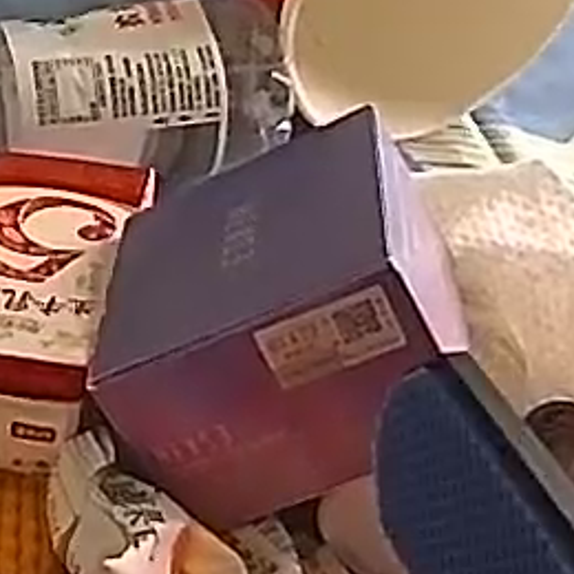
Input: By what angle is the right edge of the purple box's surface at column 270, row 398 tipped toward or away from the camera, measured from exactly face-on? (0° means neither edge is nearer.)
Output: 2 deg toward
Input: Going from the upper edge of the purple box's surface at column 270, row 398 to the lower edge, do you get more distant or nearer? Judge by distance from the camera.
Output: more distant
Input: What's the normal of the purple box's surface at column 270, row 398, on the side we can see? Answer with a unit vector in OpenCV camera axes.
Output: (-0.01, 0.49, -0.87)
